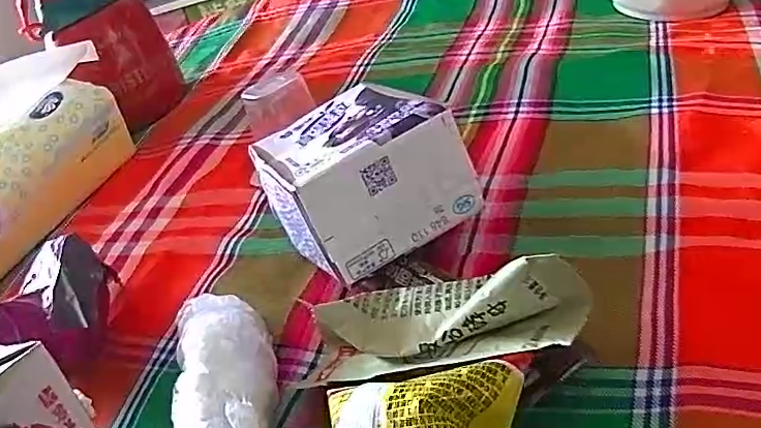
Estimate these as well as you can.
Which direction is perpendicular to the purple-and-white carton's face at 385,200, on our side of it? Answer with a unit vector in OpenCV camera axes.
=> (0.35, 0.29, -0.89)
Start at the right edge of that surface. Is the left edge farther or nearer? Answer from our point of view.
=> Nearer.
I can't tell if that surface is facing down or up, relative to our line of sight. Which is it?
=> Down.
